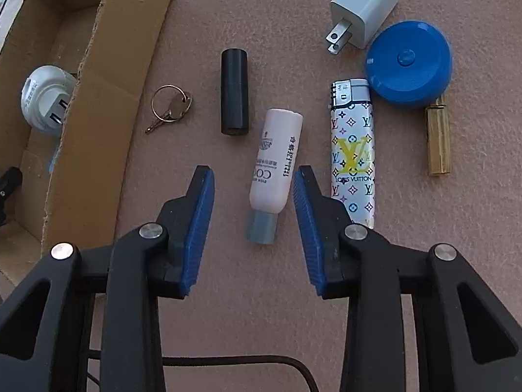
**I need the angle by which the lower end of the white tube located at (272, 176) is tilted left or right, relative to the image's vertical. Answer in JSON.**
{"direction": "left", "degrees": 12}

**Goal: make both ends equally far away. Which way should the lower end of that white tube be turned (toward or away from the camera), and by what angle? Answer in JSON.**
{"turn": "toward", "degrees": 4}

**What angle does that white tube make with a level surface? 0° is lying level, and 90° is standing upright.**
6°

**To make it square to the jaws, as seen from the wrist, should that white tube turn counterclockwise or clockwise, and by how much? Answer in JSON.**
{"turn": "counterclockwise", "degrees": 13}

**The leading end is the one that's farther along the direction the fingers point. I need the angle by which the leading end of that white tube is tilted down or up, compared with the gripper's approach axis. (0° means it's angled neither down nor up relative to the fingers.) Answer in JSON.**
{"direction": "up", "degrees": 65}

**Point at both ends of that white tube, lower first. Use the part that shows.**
(257, 243) and (286, 109)

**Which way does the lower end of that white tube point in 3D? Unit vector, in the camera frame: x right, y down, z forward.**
[-0.21, 0.97, 0.14]

